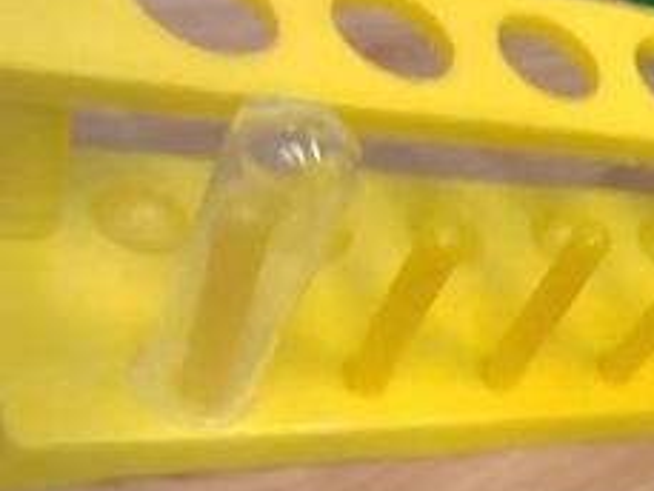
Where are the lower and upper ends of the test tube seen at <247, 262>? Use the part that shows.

<179, 420> and <314, 105>

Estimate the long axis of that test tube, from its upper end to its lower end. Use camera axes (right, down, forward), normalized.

[-0.27, 0.57, 0.77]

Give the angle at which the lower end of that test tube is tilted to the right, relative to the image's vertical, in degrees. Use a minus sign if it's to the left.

-23

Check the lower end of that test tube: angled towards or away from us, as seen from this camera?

away from us

